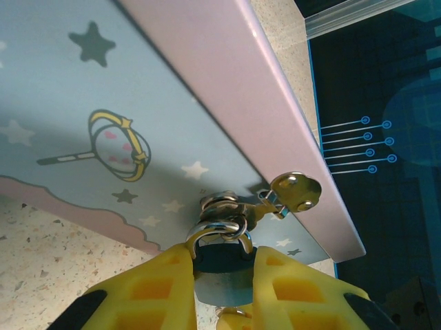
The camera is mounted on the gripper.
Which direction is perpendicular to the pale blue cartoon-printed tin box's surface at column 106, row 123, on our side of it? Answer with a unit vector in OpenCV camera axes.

(0.06, 0.71, -0.70)

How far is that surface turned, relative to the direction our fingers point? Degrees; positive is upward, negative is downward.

-18

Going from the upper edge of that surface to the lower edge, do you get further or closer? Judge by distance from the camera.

further

